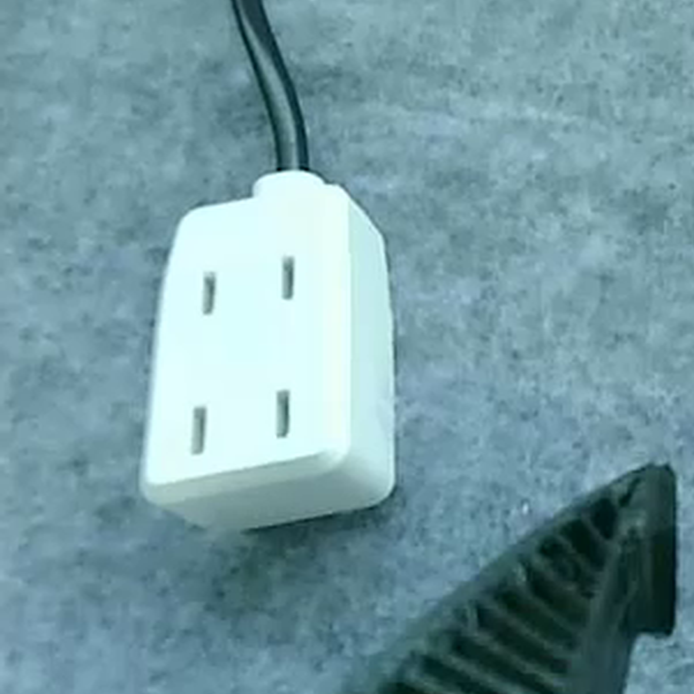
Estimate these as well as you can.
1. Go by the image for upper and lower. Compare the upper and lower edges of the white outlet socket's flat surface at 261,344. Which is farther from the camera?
The upper edge.
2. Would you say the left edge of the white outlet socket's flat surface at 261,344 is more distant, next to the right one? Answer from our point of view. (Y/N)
Y
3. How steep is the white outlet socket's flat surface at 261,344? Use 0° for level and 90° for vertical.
2 degrees.
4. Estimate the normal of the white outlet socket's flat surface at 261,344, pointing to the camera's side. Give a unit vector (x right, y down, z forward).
[-0.36, -0.37, -0.86]
